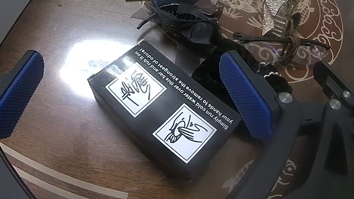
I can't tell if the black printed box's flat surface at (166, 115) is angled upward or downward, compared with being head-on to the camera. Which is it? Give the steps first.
Normal (right, down, forward): x=0.17, y=-0.33, z=-0.93
Result: Upward.
